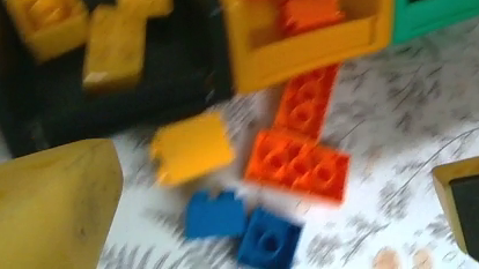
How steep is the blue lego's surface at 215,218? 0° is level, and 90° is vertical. 2 deg.
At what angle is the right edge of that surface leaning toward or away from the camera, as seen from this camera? 5 deg away.
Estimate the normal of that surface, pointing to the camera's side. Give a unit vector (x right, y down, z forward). (0.13, -0.24, -0.96)
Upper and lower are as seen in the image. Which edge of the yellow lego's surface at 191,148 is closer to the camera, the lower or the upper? Lower.
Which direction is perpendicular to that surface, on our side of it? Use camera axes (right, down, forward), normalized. (0.12, -0.20, -0.97)
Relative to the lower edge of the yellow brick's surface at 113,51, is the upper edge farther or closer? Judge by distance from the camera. Farther.
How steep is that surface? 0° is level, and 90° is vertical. 2 deg.
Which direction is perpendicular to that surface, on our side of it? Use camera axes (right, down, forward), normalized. (0.14, -0.18, -0.97)
